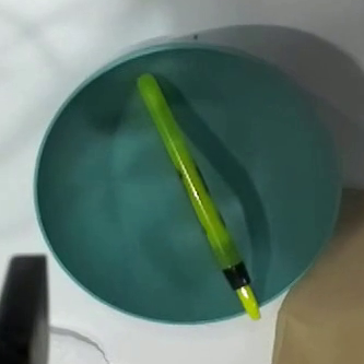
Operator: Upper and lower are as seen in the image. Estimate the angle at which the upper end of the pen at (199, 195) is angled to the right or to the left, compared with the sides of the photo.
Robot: left by 25°
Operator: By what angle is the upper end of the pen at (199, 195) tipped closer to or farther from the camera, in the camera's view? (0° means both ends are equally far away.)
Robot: closer by 7°
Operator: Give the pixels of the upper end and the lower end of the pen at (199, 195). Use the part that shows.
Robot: (143, 75) and (256, 318)
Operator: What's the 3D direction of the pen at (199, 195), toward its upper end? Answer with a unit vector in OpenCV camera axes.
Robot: [-0.42, -0.90, -0.09]
